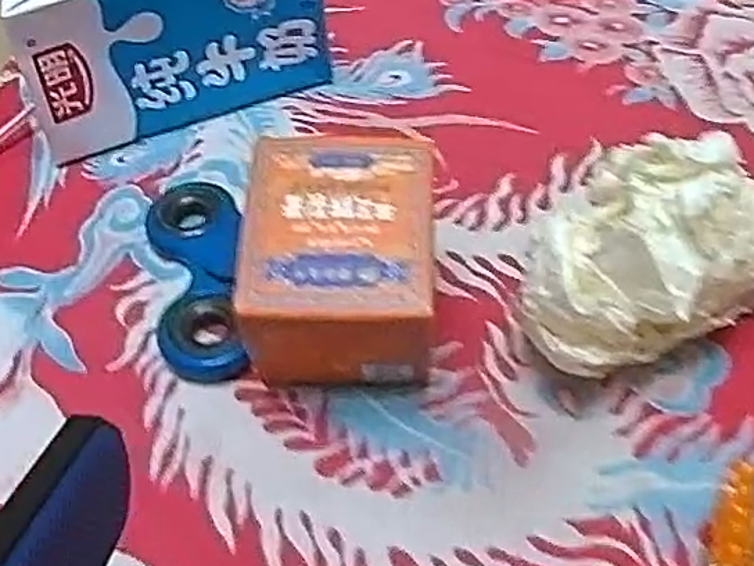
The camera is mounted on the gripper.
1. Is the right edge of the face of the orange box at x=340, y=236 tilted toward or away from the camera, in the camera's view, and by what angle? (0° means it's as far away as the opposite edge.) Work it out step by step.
Normal (right, down, forward): x=-0.03, y=-0.39, z=-0.92
Result: toward by 4°
